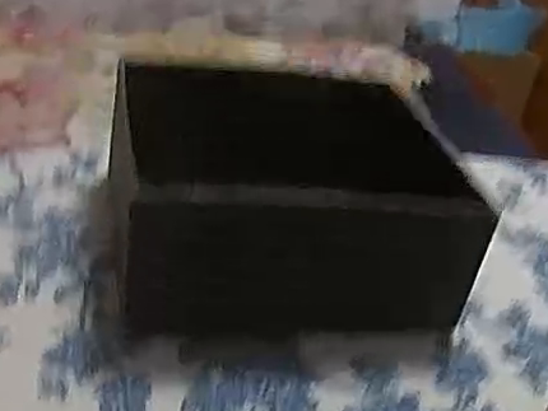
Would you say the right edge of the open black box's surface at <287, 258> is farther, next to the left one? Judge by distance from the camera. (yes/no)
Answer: yes
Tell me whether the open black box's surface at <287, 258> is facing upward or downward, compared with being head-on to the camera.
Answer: downward
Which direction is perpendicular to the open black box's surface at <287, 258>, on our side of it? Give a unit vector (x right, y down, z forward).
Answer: x=0.21, y=0.51, z=-0.83
